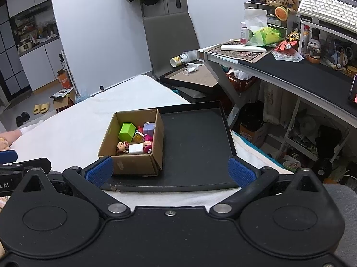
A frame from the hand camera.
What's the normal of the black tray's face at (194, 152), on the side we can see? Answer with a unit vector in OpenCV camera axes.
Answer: [-0.10, -0.70, -0.70]
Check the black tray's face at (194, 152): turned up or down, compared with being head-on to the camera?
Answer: Up
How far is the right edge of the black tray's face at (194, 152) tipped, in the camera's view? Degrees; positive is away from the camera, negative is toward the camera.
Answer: -3
